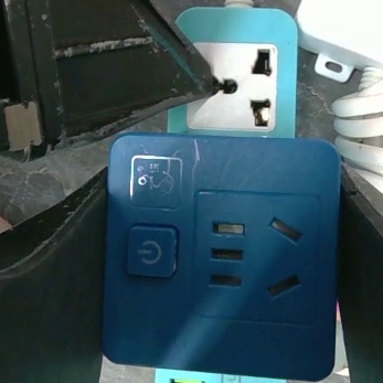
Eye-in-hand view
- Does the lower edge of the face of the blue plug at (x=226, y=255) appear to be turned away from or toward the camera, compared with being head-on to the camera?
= away
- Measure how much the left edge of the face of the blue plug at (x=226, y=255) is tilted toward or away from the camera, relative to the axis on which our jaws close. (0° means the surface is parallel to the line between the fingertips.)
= away by 4°
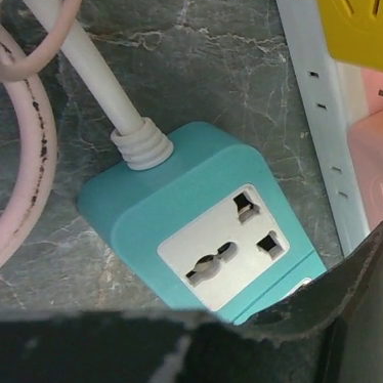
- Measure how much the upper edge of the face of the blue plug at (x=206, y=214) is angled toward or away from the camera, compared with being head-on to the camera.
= toward by 22°
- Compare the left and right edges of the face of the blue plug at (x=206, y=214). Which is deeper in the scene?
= right
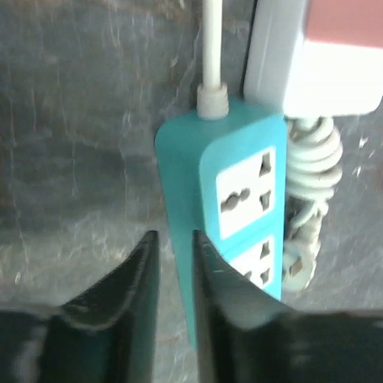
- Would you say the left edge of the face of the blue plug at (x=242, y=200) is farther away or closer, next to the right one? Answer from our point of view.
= closer
